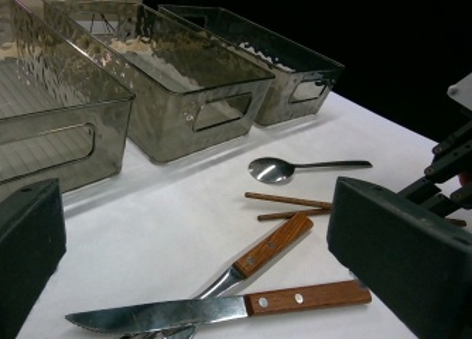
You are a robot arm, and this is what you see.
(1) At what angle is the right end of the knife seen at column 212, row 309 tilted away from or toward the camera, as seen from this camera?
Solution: 26 degrees away.
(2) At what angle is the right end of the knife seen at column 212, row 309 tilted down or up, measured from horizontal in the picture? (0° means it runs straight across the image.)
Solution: 6 degrees up.
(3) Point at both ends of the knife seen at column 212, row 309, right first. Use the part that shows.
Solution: column 369, row 291 and column 65, row 325
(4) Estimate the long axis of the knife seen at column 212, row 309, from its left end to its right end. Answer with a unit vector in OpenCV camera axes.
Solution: x=0.89, y=0.02, z=0.45
